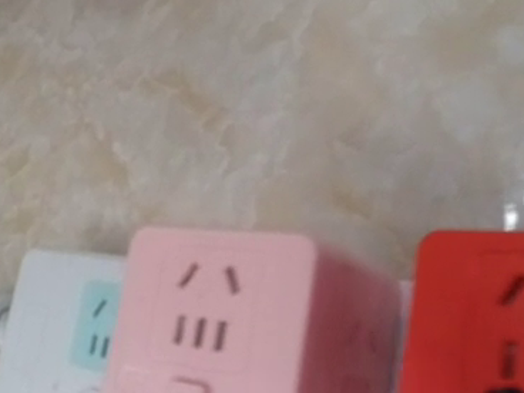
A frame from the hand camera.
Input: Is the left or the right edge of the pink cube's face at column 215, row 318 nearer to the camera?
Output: The right edge
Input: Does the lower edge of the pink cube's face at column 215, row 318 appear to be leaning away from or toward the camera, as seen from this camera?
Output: Toward the camera
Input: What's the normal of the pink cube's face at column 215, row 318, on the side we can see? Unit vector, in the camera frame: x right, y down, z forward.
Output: x=-0.49, y=-0.27, z=-0.82
